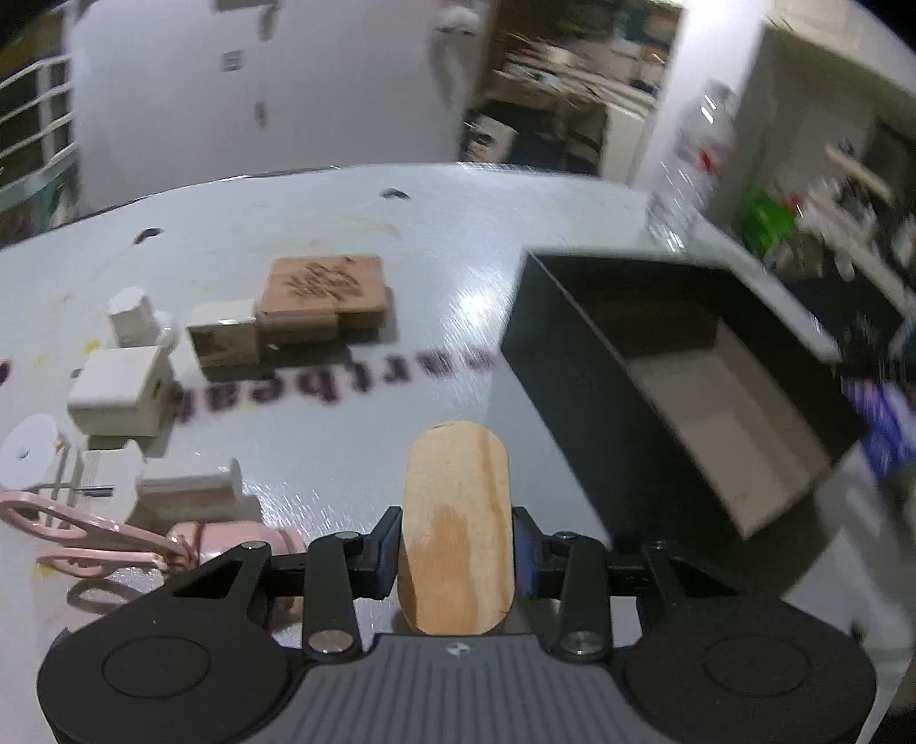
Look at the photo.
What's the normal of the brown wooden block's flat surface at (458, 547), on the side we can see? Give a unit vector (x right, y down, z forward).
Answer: (-0.06, -0.72, -0.70)
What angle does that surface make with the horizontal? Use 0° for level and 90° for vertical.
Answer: 12 degrees
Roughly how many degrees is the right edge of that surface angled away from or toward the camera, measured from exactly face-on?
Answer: toward the camera by 3 degrees
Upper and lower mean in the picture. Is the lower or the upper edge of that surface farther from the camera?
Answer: the upper edge
